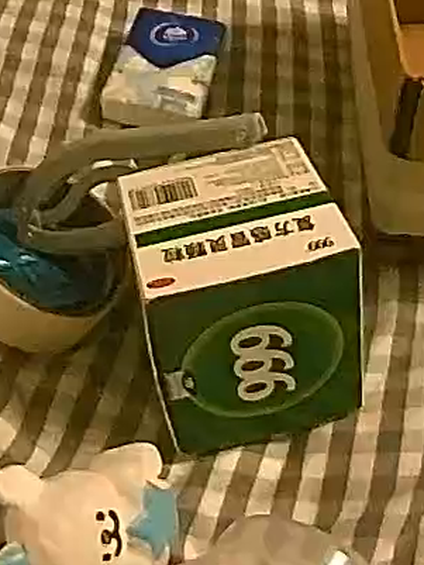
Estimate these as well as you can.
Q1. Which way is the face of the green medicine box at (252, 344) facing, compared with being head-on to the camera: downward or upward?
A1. Down.

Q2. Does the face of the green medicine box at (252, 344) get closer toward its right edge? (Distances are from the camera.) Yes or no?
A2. No.

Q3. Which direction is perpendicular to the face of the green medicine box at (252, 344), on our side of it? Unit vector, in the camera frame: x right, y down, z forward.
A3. (0.21, 0.63, -0.75)

